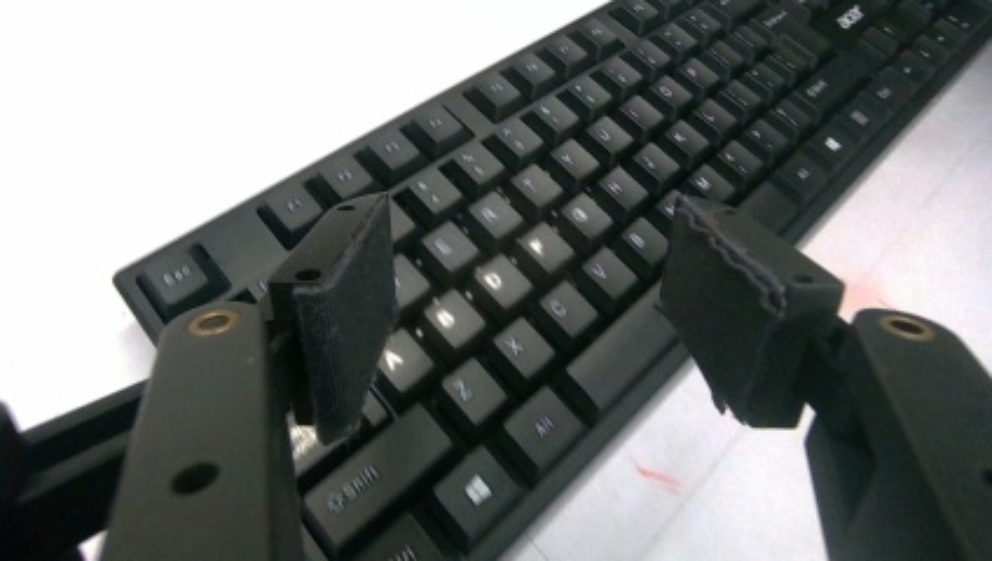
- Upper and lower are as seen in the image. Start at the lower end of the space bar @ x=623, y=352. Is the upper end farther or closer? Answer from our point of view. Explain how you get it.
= Ends: upper x=675, y=297; lower x=571, y=406
Axis, lower to upper (right, down, forward): x=0.71, y=-0.57, z=0.42
Result: farther
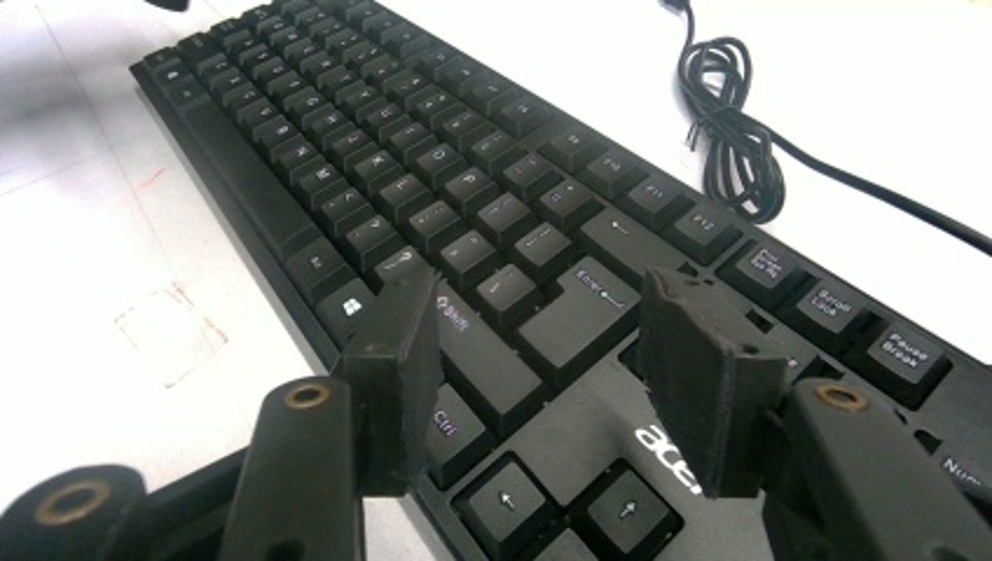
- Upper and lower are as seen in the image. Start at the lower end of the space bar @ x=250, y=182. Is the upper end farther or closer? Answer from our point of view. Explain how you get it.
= Ends: upper x=194, y=107; lower x=300, y=249
Axis, lower to upper (right, down, forward): x=-0.62, y=-0.58, z=0.53
Result: farther
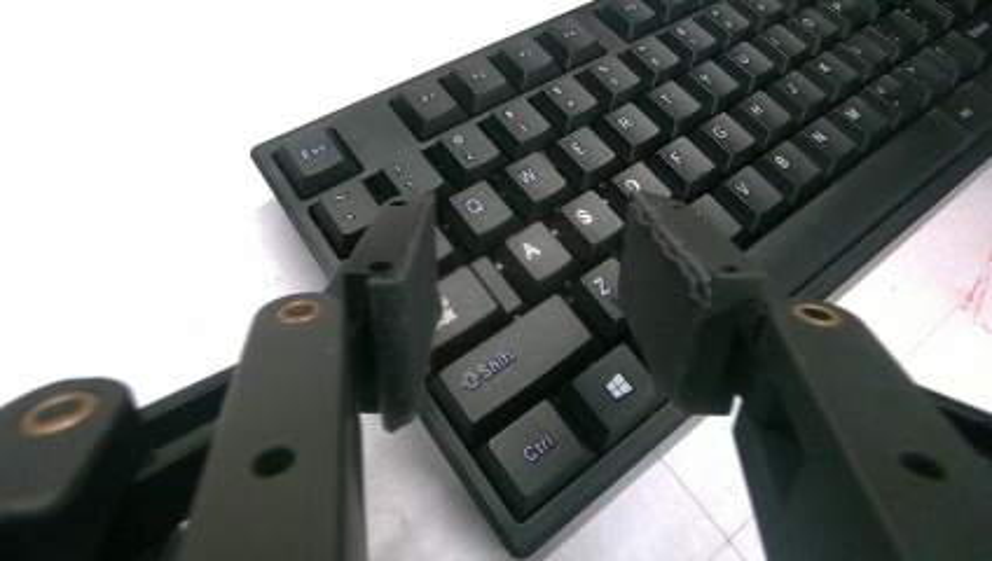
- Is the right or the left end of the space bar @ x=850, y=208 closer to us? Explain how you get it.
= Ends: left x=765, y=276; right x=957, y=125
Axis, right to left (right, down, forward): x=-0.80, y=0.49, z=-0.33
Result: left
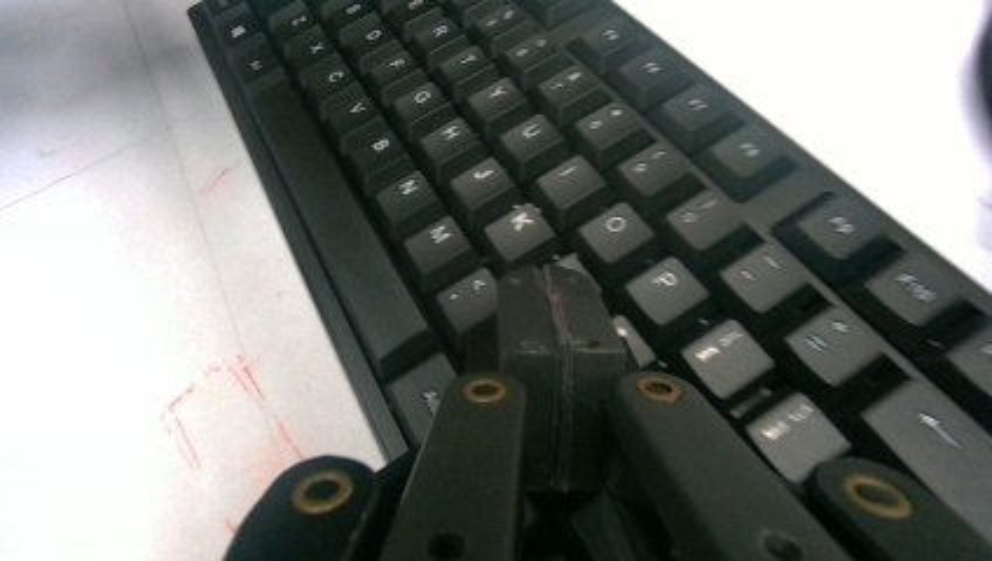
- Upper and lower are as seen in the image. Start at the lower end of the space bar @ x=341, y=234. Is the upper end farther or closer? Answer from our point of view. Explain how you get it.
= Ends: upper x=267, y=86; lower x=408, y=366
Axis, lower to upper (right, down, forward): x=-0.49, y=-0.73, z=0.47
Result: farther
